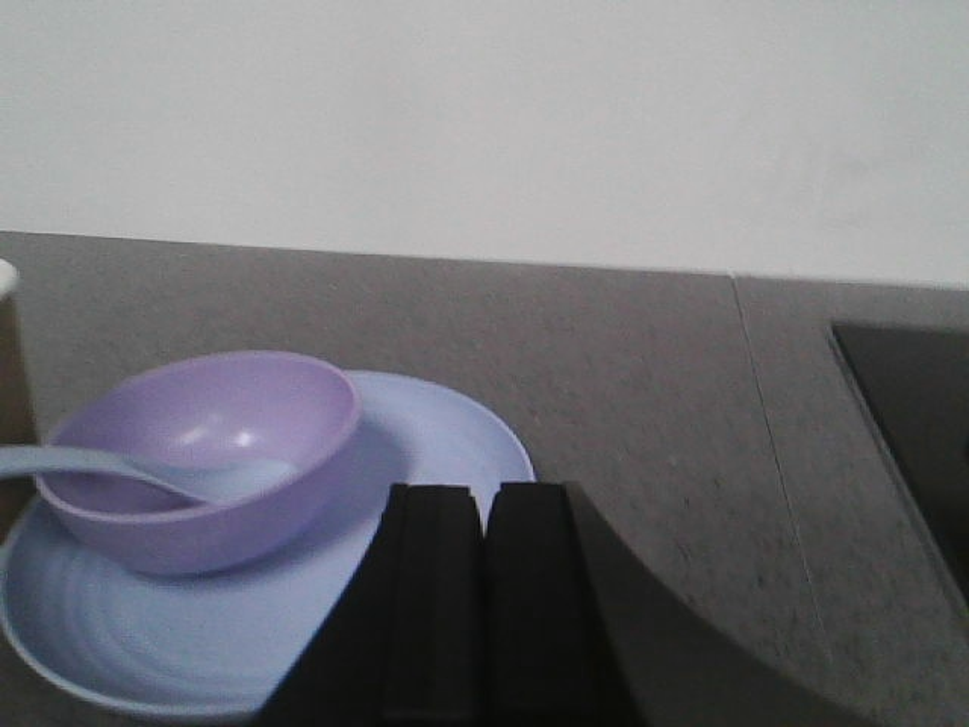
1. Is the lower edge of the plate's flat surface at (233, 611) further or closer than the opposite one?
closer
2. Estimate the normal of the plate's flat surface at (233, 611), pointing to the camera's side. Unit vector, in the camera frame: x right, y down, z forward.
[-0.01, -0.88, -0.48]
